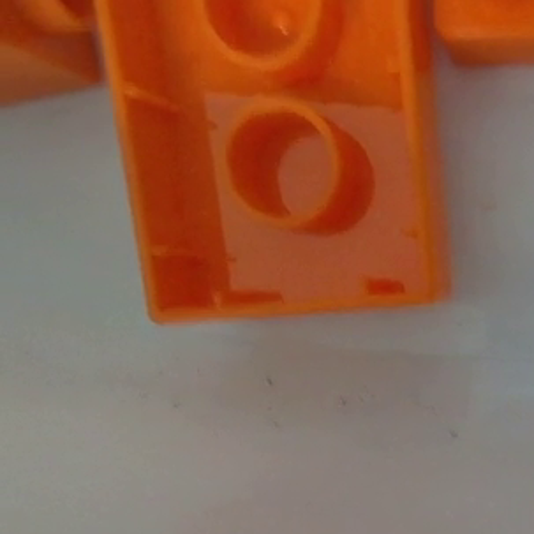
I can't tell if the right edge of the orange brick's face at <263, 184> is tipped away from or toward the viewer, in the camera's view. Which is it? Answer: toward
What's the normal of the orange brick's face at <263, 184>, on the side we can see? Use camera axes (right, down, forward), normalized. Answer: (-0.50, 0.05, -0.86)
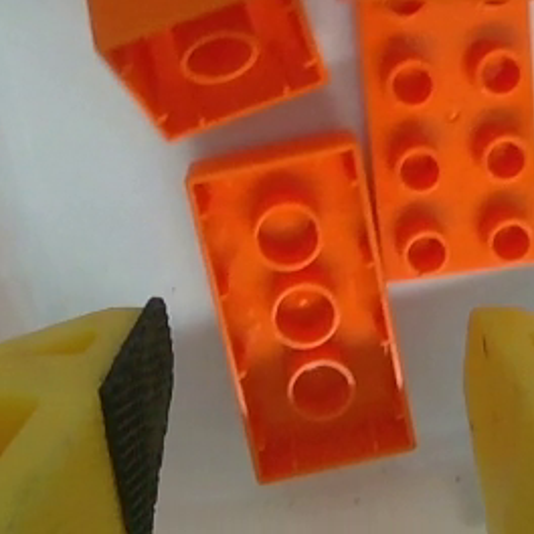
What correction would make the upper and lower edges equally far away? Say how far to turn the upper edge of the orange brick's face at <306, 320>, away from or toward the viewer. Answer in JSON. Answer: {"turn": "away", "degrees": 27}
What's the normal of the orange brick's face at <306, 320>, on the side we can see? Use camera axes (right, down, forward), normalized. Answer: (0.02, 0.40, -0.92)
